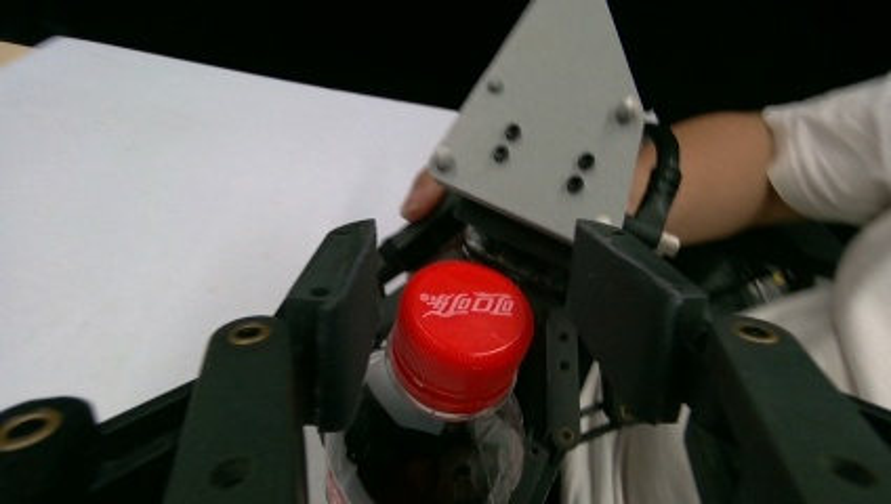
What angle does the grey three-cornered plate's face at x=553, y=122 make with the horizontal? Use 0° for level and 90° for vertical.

48 degrees.

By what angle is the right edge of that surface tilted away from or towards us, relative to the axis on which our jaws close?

Towards by 3 degrees.

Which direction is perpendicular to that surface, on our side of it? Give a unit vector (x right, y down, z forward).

(-0.05, 0.07, -1.00)

